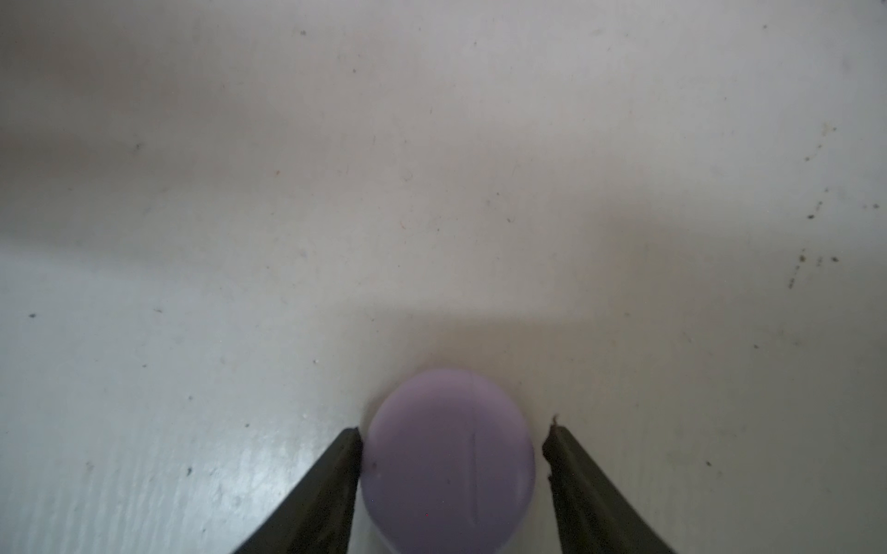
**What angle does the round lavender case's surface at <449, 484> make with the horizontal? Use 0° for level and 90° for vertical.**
2 deg.

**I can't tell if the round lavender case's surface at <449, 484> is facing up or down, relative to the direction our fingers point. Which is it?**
Up.

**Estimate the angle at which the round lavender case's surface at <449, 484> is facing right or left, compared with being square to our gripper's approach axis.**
1 deg right.

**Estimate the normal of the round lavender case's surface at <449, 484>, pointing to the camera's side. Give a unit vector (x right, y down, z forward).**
[-0.01, -0.13, -0.99]

